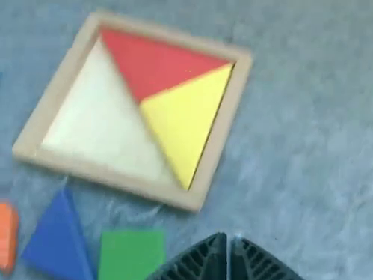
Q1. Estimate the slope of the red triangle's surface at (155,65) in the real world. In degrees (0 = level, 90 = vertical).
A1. 5 deg

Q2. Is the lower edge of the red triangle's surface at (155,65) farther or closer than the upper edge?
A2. closer

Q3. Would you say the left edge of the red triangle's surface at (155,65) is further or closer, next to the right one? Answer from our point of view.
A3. further

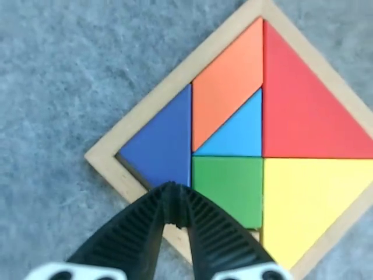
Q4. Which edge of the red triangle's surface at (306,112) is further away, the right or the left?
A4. the right edge

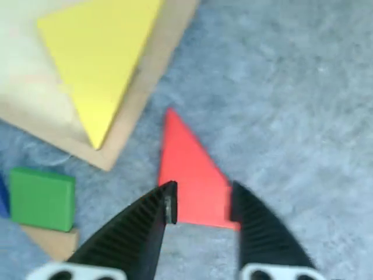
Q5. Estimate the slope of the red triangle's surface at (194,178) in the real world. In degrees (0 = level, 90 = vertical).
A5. 0 deg

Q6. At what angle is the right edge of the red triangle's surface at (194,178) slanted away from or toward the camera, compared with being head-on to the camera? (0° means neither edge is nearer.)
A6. away from the camera by 2 deg

